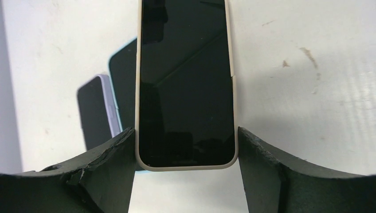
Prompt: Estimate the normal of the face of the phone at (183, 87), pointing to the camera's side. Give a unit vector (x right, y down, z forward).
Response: (-0.02, -0.20, -0.98)

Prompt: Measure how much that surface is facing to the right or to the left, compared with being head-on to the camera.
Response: 2° left

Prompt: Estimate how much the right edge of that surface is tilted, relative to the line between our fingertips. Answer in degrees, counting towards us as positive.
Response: 0

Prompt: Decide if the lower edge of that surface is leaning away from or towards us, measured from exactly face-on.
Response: towards

